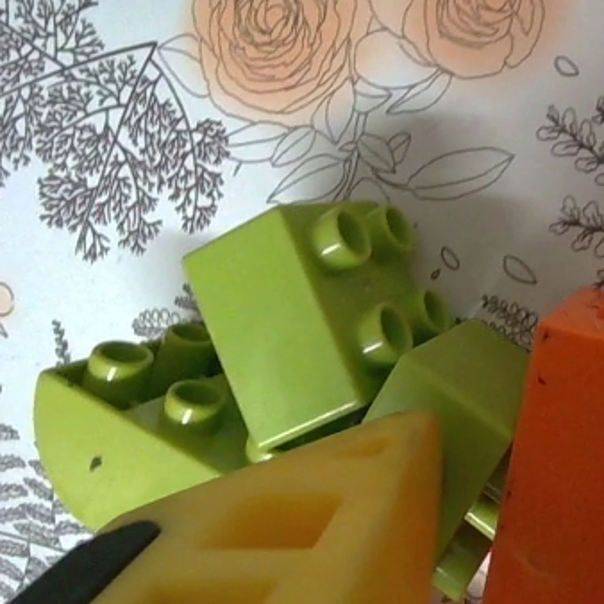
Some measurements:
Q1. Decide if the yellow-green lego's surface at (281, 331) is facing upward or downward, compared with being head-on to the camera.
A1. down

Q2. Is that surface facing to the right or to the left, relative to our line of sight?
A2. left

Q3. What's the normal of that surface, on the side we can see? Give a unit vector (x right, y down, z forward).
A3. (-0.54, 0.14, -0.83)

